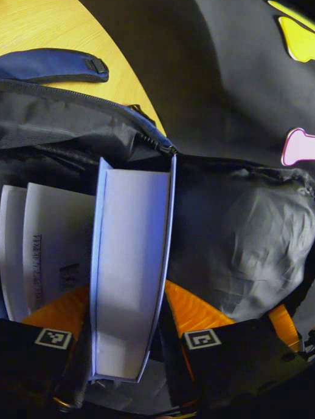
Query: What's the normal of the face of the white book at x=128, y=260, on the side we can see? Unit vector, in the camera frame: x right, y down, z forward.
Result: x=0.00, y=-0.04, z=-1.00
